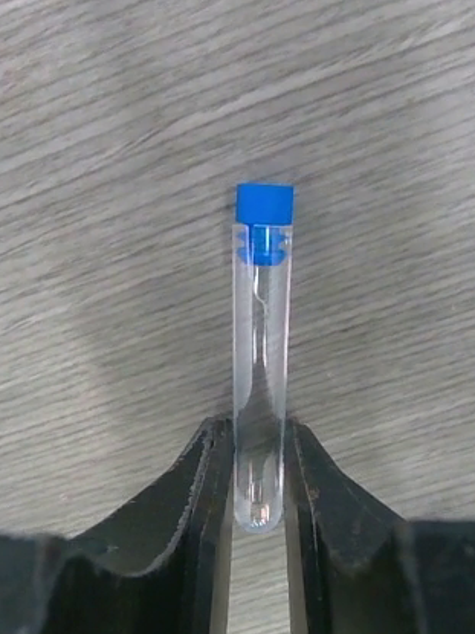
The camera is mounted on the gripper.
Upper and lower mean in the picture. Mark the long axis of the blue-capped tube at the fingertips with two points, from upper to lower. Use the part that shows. <261, 184> and <258, 532>
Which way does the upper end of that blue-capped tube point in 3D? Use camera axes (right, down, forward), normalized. (-0.01, -0.96, -0.29)
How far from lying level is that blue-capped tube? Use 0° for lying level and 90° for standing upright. 6°
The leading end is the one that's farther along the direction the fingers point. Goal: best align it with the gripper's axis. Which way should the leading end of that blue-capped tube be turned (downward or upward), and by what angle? turn it 61° down
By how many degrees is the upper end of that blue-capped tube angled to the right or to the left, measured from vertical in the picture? 0°
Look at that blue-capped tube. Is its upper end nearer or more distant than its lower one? nearer
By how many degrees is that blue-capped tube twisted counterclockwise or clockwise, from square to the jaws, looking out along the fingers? 0°
